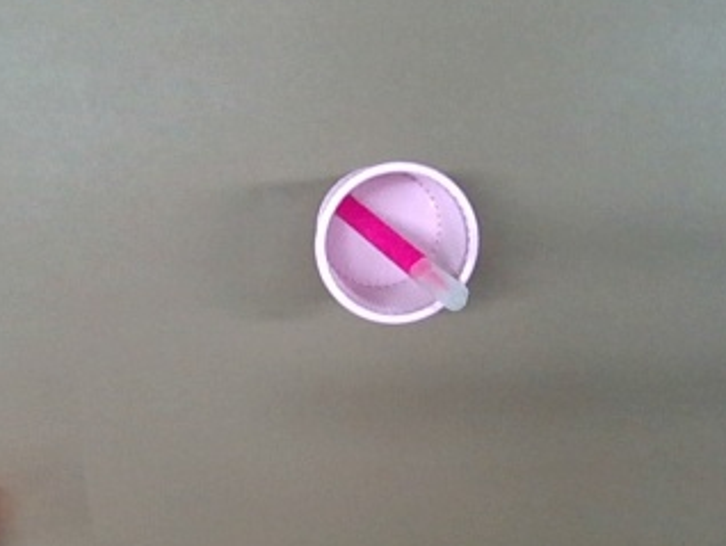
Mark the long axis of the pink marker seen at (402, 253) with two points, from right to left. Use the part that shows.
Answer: (465, 304) and (340, 202)
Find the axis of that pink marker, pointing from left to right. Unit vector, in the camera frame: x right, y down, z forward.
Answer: [0.53, 0.48, -0.70]
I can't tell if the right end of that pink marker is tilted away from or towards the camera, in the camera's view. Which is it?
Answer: Towards.
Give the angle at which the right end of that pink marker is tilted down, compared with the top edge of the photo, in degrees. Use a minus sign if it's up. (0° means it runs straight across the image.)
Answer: 39
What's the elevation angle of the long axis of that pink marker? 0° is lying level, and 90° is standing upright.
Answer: 53°.
